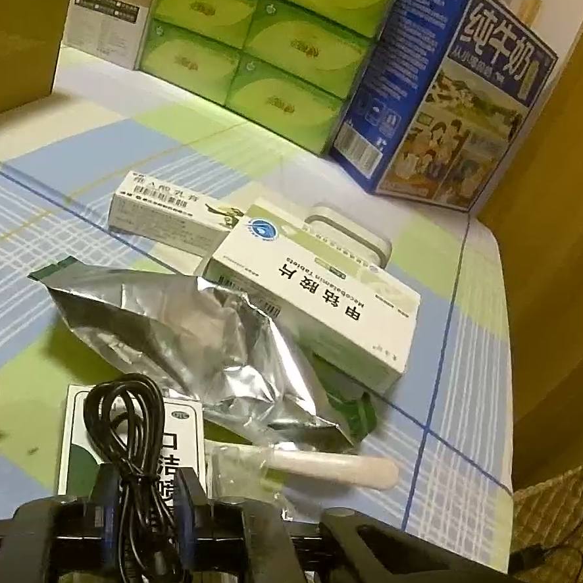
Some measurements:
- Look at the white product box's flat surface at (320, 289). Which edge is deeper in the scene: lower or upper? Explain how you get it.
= Normal (right, down, forward): [0.40, -0.63, -0.67]
Result: The upper edge
